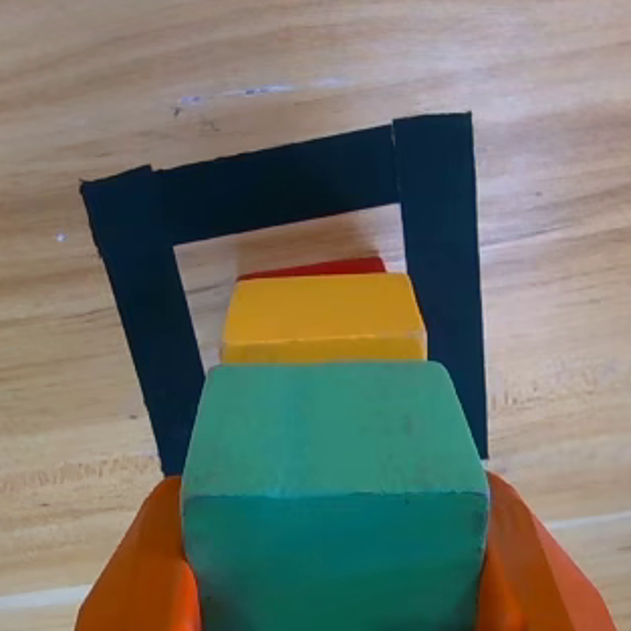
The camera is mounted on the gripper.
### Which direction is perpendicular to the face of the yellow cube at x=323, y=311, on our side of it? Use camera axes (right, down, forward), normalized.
x=-0.06, y=-0.93, z=-0.36

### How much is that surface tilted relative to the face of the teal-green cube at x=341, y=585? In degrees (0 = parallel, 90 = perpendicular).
85 degrees

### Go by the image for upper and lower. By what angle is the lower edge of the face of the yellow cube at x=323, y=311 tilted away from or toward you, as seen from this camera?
69 degrees toward

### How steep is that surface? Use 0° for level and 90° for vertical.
89 degrees

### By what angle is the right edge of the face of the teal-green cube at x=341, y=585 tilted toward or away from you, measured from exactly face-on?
3 degrees away

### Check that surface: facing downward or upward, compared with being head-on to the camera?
down

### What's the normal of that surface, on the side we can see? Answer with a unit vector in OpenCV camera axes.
x=0.02, y=0.27, z=-0.96

